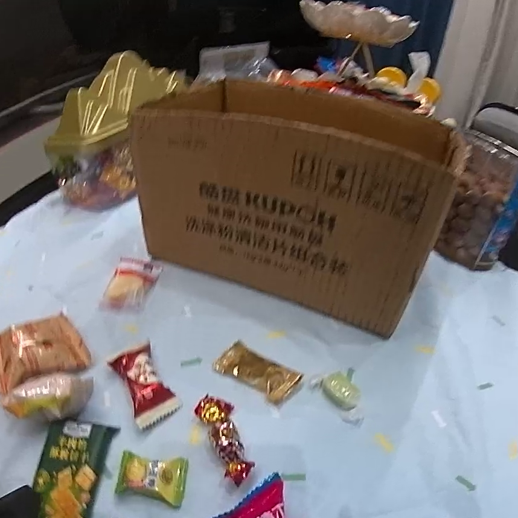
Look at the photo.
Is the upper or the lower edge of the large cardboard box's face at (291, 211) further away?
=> Lower
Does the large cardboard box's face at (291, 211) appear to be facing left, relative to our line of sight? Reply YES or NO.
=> YES
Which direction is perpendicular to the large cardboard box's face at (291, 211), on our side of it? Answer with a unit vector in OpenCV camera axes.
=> [-0.44, 0.54, -0.71]
